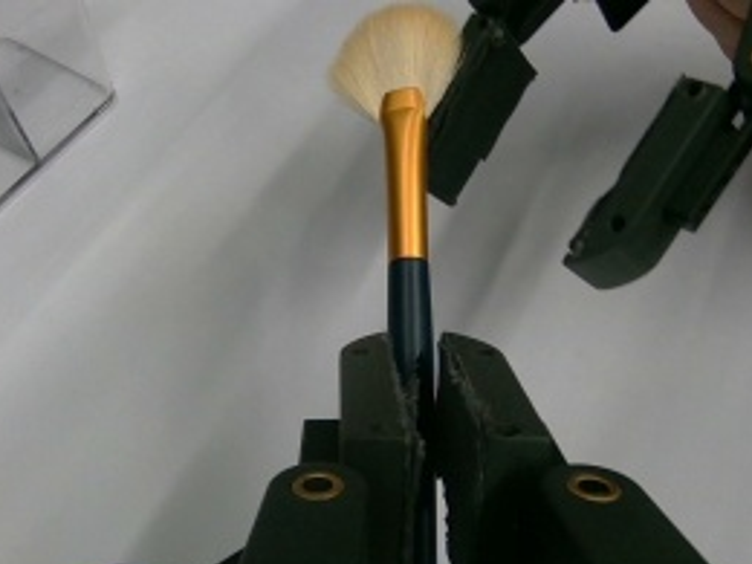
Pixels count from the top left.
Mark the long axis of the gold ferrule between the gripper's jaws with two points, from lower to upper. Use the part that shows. (409, 258) and (405, 88)
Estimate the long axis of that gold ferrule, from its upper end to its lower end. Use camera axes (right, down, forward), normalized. [0.01, 0.94, -0.34]
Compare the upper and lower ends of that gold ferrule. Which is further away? upper
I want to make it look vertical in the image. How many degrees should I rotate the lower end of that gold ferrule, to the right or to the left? turn it 1° left
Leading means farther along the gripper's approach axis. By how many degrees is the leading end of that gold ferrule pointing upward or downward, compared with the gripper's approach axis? 59° up
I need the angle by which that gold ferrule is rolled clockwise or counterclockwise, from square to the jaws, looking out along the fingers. 0°
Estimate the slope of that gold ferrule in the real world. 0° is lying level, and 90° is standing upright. 11°
